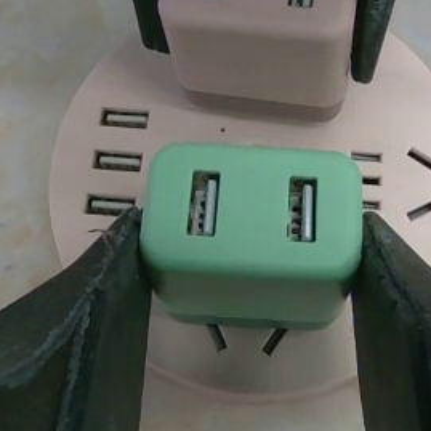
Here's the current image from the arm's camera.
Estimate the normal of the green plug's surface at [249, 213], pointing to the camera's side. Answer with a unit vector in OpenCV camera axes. (-0.03, -0.31, -0.95)
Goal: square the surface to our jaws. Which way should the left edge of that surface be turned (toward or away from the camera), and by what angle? Turn it away from the camera by 1 degree.
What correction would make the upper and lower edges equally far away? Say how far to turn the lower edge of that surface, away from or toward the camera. Turn it away from the camera by 18 degrees.
